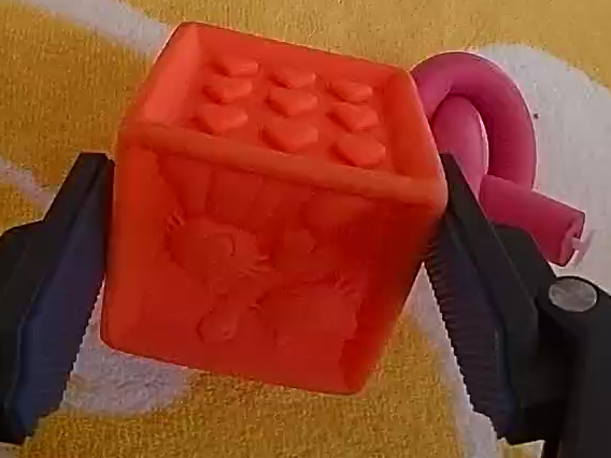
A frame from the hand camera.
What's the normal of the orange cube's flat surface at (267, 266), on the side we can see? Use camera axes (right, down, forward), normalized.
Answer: (0.02, 0.55, -0.84)
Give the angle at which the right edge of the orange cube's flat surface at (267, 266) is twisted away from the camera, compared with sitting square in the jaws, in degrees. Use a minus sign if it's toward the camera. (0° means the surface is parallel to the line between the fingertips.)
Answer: -3
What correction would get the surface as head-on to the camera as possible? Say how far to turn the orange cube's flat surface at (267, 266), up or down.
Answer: turn it up by 37°
